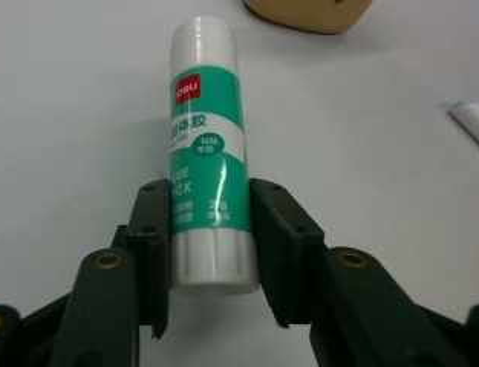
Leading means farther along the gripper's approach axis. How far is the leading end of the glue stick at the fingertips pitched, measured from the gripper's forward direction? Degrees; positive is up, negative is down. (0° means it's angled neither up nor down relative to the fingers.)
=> 52
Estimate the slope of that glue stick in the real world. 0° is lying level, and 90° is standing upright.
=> 9°
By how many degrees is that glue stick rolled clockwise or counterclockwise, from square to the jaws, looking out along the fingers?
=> 0°
